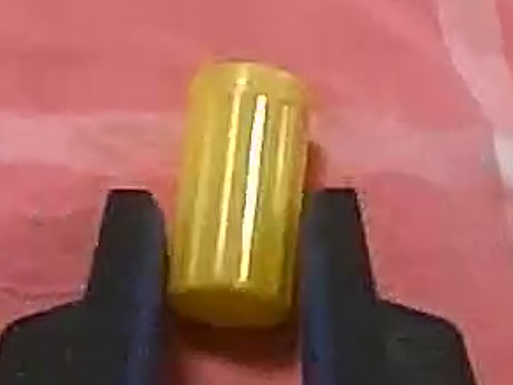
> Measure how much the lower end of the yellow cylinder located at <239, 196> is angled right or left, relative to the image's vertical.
9 deg left
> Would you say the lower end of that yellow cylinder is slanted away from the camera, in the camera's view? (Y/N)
N
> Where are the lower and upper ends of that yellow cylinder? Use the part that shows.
<218, 326> and <259, 64>
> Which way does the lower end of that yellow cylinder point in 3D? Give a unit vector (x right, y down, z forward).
[-0.13, 0.91, -0.39]
